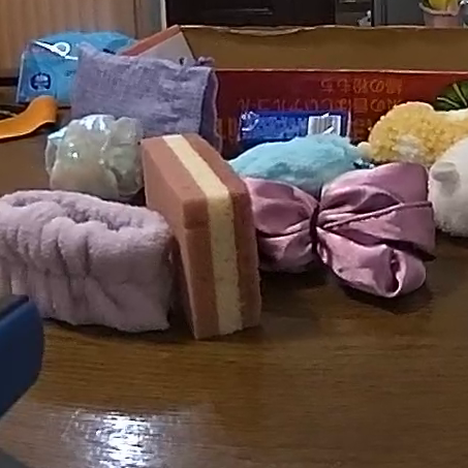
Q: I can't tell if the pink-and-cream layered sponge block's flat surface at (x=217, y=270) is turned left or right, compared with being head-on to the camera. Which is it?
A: Right.
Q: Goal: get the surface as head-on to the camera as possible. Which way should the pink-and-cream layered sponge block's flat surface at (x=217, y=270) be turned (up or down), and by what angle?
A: Turn it up by 24 degrees.
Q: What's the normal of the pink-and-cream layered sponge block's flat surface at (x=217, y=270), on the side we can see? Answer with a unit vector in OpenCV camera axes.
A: x=0.25, y=0.36, z=-0.90
